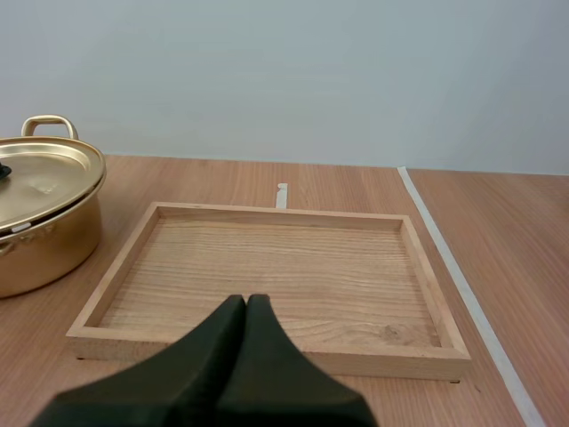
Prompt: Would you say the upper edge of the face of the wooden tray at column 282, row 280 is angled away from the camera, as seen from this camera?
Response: Yes.

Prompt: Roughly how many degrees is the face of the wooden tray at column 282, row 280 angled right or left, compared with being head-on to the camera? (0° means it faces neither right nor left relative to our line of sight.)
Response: 2 deg right.

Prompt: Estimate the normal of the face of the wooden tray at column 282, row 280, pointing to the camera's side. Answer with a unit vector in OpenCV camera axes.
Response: x=0.04, y=-0.81, z=-0.58

